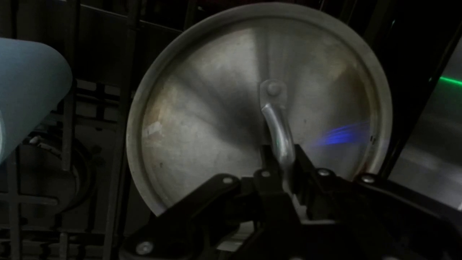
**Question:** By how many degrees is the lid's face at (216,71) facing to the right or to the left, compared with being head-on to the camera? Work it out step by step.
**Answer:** Normal (right, down, forward): (0.11, 0.32, -0.94)
Result: Right by 3°.

